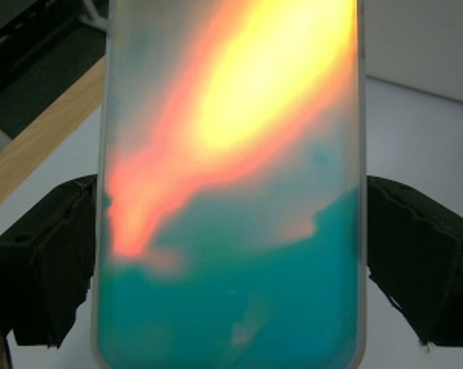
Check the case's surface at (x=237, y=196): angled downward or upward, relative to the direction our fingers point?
Up.

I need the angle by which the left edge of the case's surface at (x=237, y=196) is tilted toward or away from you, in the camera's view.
3 degrees toward.

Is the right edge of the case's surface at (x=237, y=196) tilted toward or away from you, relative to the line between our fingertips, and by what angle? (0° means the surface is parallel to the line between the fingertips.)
3 degrees toward.

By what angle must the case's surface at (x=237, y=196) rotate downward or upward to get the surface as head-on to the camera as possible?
0 degrees.

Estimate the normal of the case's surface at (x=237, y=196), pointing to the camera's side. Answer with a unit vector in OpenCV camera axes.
(0.04, -0.03, -1.00)

